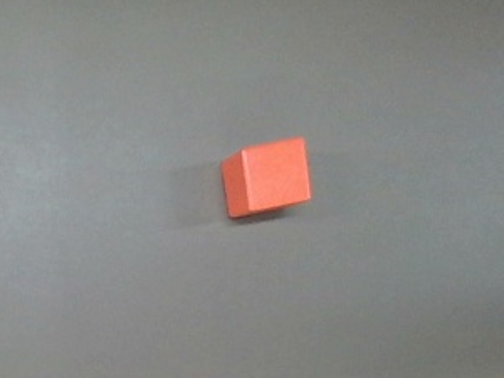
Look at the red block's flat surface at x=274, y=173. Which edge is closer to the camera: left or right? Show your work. Normal (right, down, forward): x=0.34, y=-0.01, z=-0.94
Result: The left edge
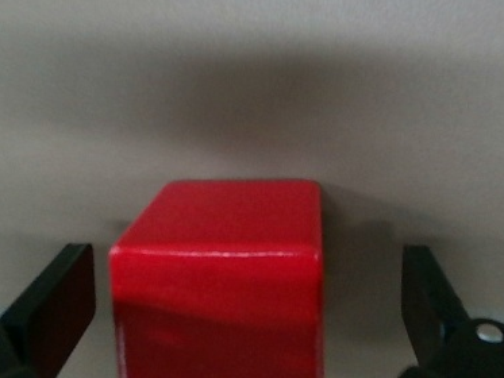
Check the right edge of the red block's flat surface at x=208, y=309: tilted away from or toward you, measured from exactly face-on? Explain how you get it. Normal (right, down, forward): x=-0.08, y=0.35, z=-0.93
Result: Toward me
